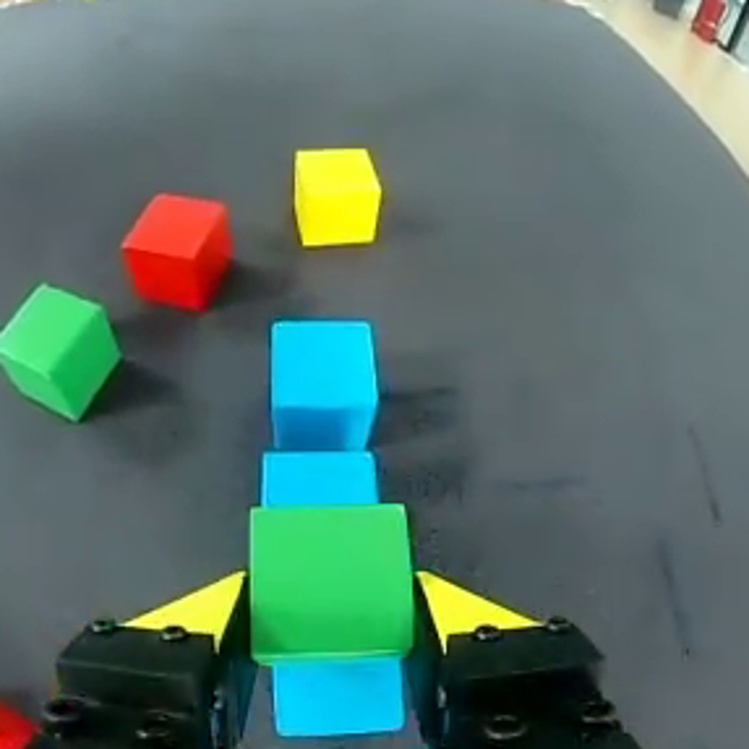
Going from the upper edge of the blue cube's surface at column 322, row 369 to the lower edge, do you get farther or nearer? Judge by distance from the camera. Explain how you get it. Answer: Normal (right, down, forward): x=0.10, y=-0.51, z=-0.85
Result: nearer
